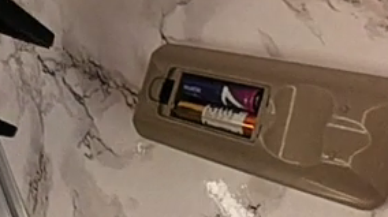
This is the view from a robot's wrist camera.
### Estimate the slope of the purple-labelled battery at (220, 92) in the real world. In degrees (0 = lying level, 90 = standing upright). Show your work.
Ends: left (180, 85); right (260, 100)
Axis, right to left (right, down, forward): x=-0.74, y=-0.18, z=0.65
Up: x=-0.59, y=-0.20, z=-0.78
Result: 2 degrees

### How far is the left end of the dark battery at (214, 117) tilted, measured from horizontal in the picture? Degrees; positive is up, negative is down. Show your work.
Ends: left (173, 107); right (255, 126)
Result: 13

